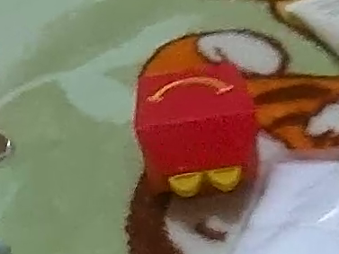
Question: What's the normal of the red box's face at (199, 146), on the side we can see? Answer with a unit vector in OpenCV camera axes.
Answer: x=-0.04, y=-0.02, z=-1.00

